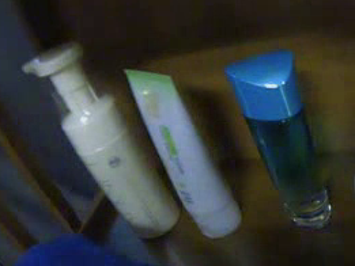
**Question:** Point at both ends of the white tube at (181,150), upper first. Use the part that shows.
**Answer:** (142,64) and (227,235)

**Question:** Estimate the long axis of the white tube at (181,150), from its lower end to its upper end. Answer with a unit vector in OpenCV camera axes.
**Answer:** (-0.38, -0.84, -0.38)

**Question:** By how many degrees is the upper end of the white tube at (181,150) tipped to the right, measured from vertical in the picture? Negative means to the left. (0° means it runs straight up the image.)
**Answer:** -26

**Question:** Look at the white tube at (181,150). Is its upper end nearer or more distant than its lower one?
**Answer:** Nearer

